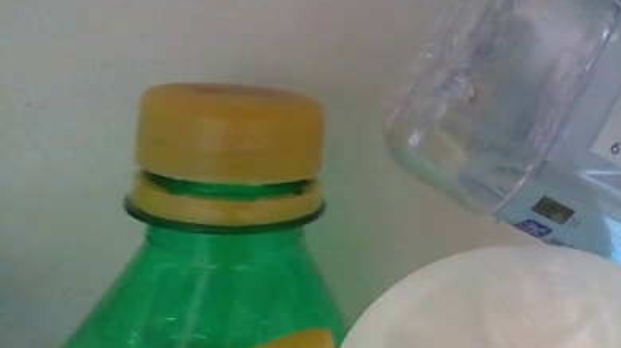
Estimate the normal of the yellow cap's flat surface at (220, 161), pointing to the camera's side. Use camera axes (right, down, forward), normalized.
x=-0.14, y=0.03, z=-0.99

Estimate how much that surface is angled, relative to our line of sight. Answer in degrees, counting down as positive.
1

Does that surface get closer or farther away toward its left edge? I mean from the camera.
farther away

